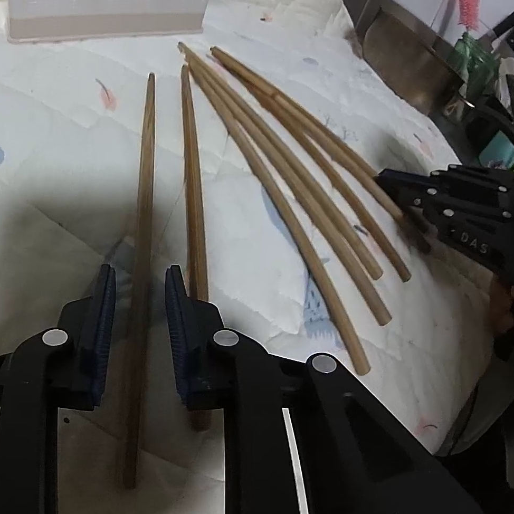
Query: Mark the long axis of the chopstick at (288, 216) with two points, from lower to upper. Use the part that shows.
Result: (364, 374) and (190, 67)
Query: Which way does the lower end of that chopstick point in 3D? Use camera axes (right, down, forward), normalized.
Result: (0.43, 0.86, -0.26)
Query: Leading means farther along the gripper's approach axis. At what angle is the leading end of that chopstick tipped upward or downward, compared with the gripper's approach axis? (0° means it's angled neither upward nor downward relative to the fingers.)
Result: 39 deg upward.
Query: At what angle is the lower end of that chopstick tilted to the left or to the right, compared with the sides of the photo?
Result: 30 deg to the right.
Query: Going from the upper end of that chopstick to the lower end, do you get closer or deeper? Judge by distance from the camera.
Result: Closer.
